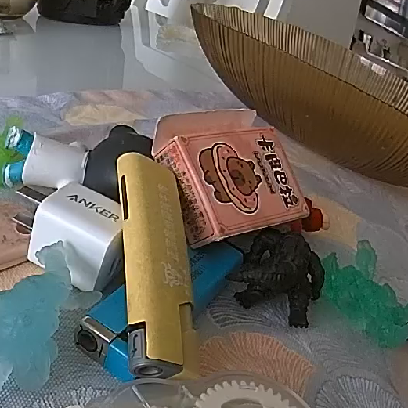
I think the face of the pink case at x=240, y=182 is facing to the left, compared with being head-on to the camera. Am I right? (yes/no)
No
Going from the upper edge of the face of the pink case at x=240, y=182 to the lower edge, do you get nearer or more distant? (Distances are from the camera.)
Nearer
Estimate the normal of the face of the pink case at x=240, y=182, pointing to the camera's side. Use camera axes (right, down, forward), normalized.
x=0.55, y=-0.35, z=-0.76
